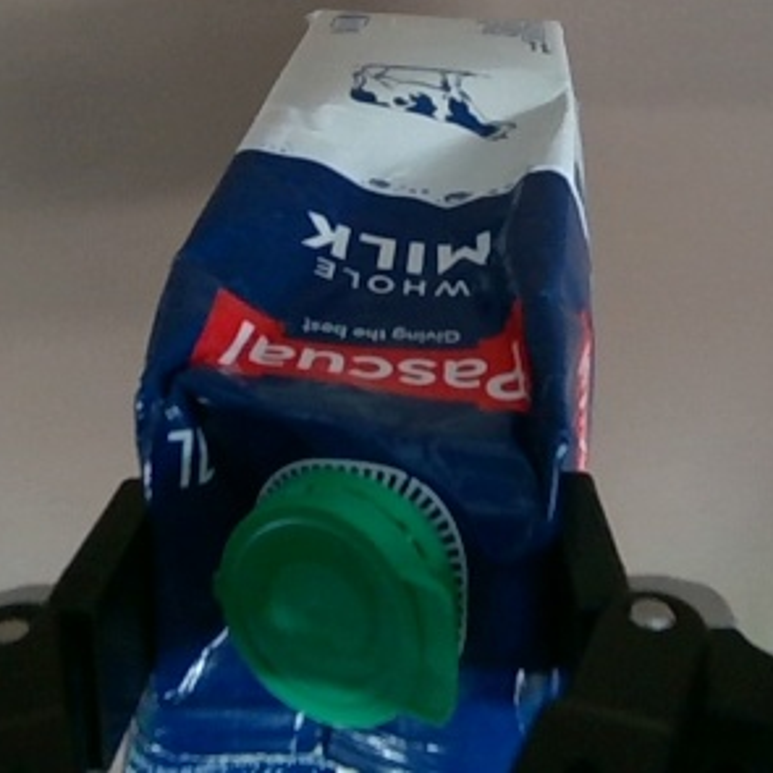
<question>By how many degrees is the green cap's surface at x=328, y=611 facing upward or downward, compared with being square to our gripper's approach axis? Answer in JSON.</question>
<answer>{"direction": "up", "degrees": 2}</answer>
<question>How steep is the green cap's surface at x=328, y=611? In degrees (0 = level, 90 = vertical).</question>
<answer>26 degrees</answer>
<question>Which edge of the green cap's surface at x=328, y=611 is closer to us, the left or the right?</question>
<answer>The right edge</answer>
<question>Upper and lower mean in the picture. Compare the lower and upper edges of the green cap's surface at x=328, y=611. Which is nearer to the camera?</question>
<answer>The upper edge</answer>
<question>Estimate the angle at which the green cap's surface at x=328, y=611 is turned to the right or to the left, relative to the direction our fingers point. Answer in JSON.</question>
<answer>{"direction": "left", "degrees": 14}</answer>
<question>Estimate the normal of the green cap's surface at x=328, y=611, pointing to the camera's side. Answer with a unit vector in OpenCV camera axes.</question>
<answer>(-0.26, 0.30, -0.92)</answer>
